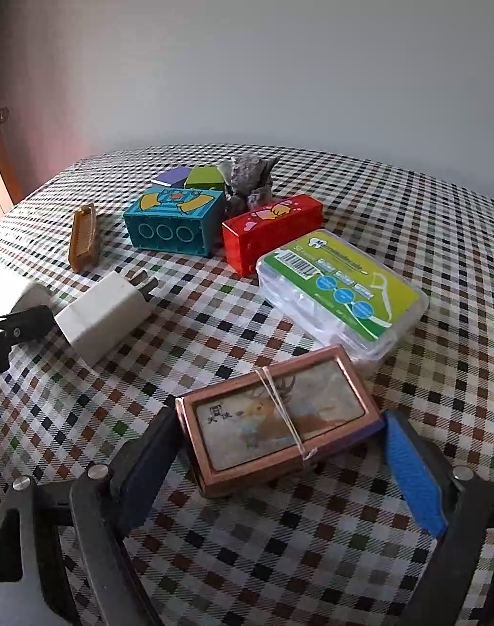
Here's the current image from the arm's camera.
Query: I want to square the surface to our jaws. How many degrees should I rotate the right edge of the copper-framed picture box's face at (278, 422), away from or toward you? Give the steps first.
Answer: Normal (right, down, forward): [-0.06, -0.68, -0.73]
Line between the fingertips: [0.99, 0.00, -0.10]
Result: turn it 1° toward me
